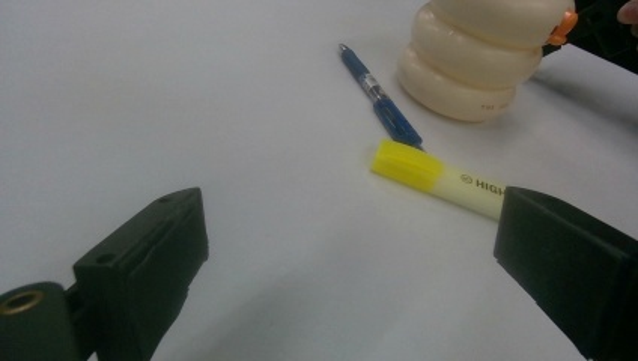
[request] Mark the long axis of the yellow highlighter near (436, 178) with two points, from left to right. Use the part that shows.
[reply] (375, 154) and (504, 206)
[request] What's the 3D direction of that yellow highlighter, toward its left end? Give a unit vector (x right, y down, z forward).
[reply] [-0.92, -0.38, 0.09]
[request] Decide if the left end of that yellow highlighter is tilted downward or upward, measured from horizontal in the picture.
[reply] Up.
